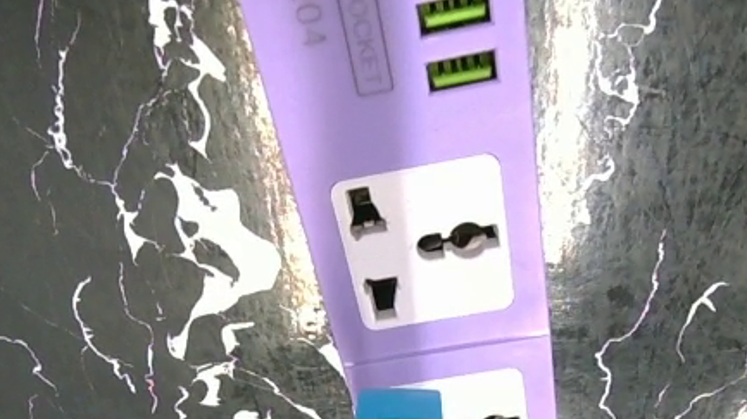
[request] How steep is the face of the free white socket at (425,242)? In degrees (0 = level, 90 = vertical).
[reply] 2 deg.
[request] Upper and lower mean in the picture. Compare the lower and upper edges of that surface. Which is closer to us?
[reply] The upper edge.
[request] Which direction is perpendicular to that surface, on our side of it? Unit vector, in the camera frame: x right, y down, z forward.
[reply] [-0.02, 0.38, -0.93]
